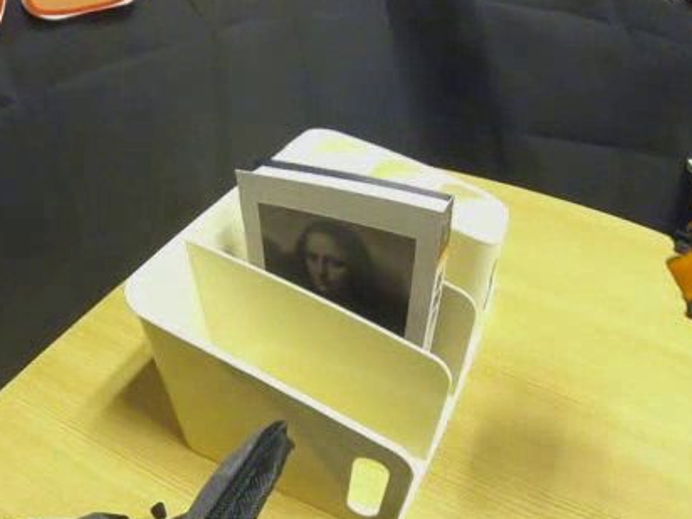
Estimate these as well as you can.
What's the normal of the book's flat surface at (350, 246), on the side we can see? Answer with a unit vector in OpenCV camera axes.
[-0.49, 0.41, -0.77]
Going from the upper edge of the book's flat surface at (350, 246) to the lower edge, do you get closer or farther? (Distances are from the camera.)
farther
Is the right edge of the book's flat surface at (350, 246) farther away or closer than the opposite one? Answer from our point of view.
closer
